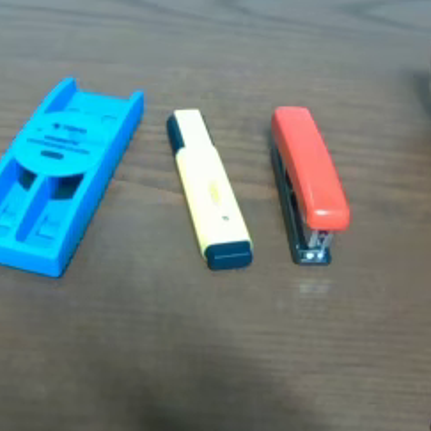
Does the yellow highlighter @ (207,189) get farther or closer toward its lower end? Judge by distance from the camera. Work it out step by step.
Ends: lower (234,269); upper (180,109)
Axis, upper to lower (right, down, forward): [0.24, 0.73, -0.64]
Result: Closer.
